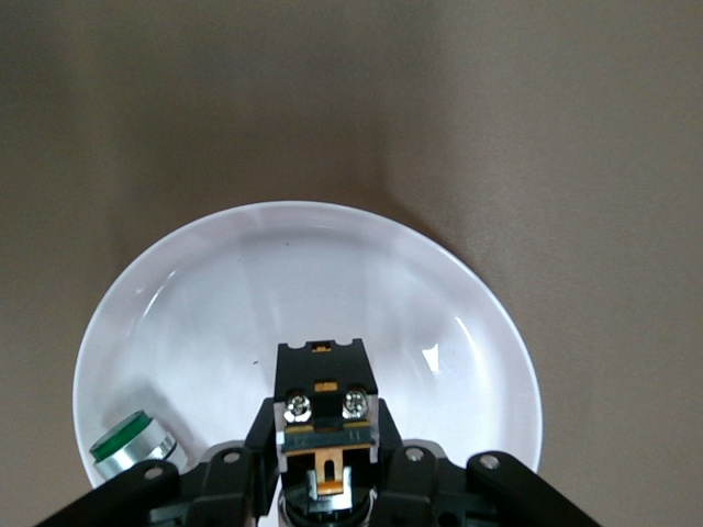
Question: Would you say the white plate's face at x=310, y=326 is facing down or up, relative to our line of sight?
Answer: Down.

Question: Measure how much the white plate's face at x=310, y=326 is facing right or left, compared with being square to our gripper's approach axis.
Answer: 4° left.

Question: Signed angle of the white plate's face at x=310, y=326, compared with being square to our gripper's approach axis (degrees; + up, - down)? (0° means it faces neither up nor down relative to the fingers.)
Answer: -5

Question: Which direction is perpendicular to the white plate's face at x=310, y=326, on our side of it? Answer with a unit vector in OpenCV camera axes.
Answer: x=-0.07, y=0.20, z=-0.98

